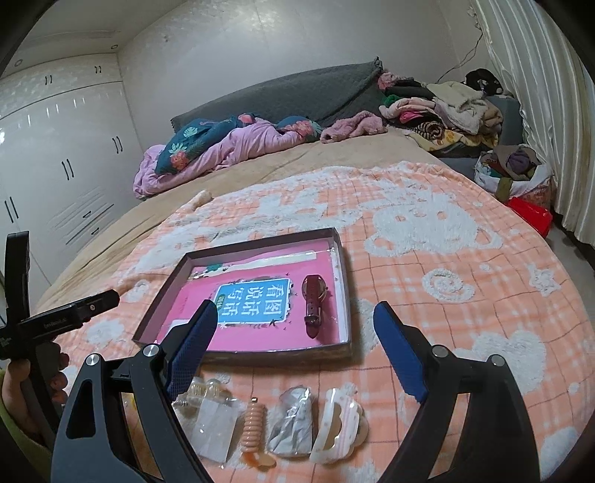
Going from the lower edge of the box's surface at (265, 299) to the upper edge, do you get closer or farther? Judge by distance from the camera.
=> farther
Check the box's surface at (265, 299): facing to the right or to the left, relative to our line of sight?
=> left
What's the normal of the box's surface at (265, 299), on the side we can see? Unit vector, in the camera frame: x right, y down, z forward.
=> [-0.21, -0.82, -0.53]
